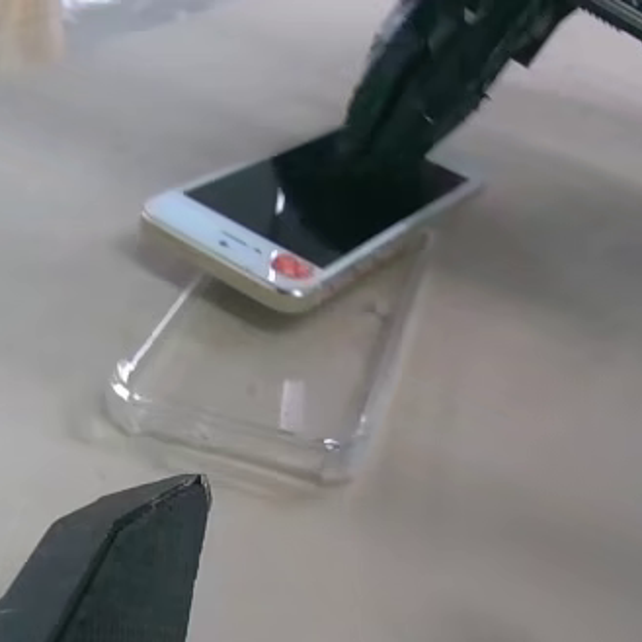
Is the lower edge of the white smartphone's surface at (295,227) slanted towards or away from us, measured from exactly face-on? towards
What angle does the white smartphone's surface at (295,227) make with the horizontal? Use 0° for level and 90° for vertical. 2°
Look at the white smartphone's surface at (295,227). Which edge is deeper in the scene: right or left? right
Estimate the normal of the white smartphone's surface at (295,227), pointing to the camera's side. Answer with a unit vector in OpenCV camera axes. x=0.18, y=-0.80, z=-0.57
